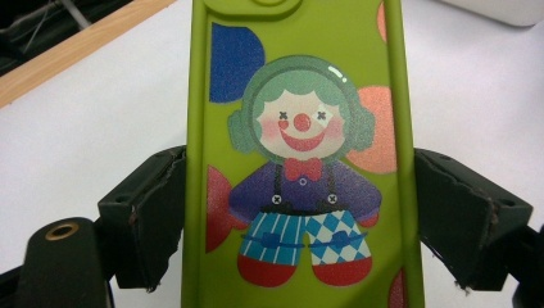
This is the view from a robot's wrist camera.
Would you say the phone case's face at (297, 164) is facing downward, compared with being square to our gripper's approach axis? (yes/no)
No
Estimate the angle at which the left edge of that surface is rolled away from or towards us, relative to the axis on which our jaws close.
Towards us by 1 deg
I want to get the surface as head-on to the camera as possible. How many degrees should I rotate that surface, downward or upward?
Turn it downward by 6 deg
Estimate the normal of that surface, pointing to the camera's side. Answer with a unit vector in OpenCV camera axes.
(0.01, -0.14, -0.99)
